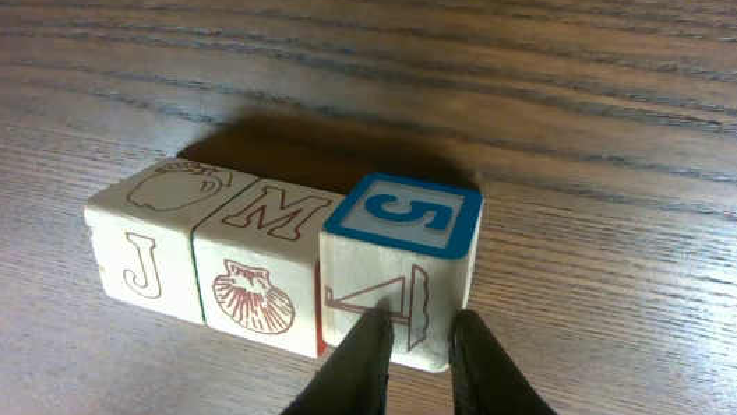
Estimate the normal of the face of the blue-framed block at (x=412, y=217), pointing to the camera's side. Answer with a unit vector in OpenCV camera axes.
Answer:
[0.01, -0.83, -0.56]
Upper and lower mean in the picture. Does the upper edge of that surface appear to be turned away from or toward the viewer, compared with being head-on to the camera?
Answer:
away
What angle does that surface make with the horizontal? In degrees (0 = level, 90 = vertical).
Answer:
86 deg
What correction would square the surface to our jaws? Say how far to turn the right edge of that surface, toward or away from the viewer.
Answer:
turn it toward the viewer by 4 deg
